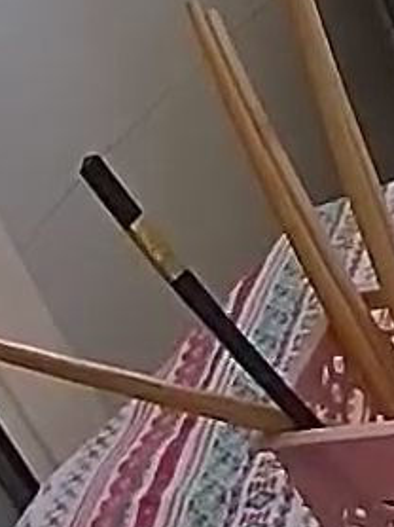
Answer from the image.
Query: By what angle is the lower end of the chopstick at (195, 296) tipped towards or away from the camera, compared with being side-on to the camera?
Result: 11 degrees away from the camera
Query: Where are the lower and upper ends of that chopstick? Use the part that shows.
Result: (314, 428) and (84, 157)
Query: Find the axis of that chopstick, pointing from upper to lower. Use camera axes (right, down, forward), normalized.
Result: [0.67, 0.73, 0.17]
